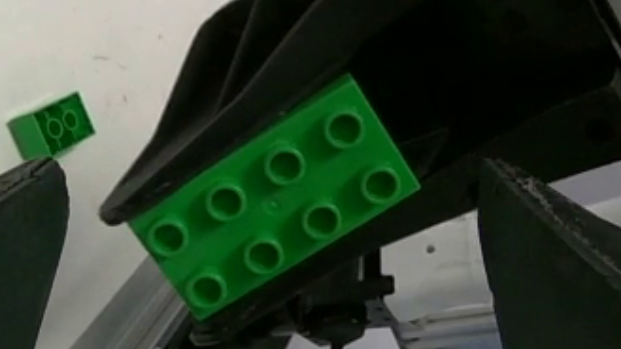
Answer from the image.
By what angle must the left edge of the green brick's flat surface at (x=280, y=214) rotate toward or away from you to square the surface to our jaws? Turn it away from me by 2°.
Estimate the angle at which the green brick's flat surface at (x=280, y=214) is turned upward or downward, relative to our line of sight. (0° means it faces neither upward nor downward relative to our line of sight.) Downward by 20°.
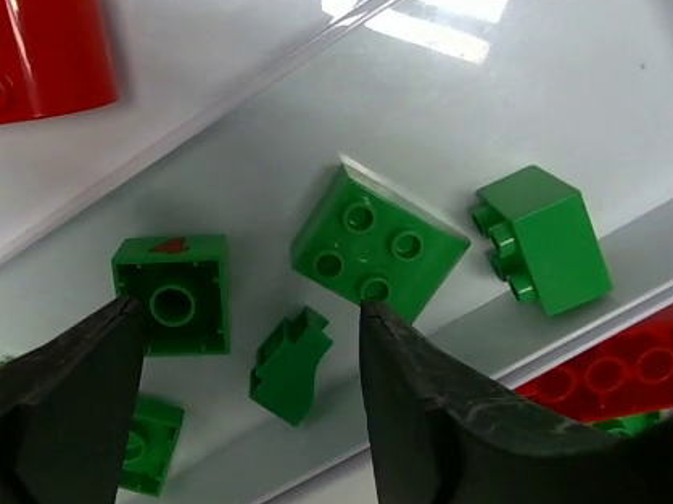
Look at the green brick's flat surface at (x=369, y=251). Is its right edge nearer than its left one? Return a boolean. False
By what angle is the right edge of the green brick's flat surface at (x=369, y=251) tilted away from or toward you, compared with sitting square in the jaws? Away from me by 1°.
